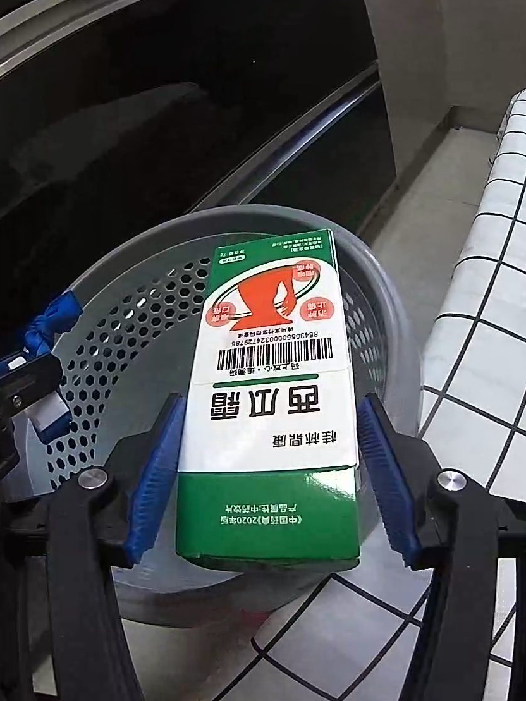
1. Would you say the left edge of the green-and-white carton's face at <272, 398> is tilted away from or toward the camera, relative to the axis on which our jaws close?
Away
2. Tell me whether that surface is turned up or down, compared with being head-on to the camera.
Up
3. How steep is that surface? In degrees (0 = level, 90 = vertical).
4 degrees
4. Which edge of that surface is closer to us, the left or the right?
Right
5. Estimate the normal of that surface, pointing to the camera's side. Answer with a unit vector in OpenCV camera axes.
[-0.22, -0.53, -0.82]
